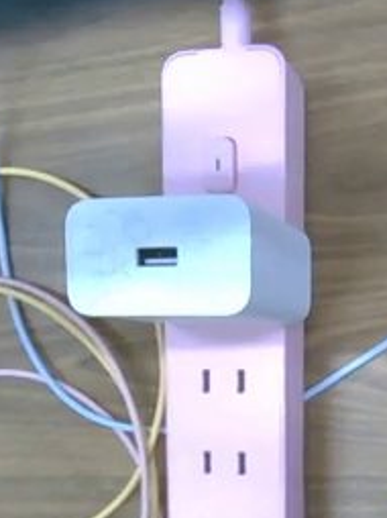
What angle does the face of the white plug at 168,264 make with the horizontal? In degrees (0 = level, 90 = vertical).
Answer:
1°
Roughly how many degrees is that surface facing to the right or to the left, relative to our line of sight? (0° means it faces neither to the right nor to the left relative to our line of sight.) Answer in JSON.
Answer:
{"direction": "left", "degrees": 26}
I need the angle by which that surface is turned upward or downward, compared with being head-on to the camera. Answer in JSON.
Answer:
{"direction": "up", "degrees": 6}
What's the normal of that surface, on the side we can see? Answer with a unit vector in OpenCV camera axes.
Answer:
[-0.41, -0.10, -0.91]
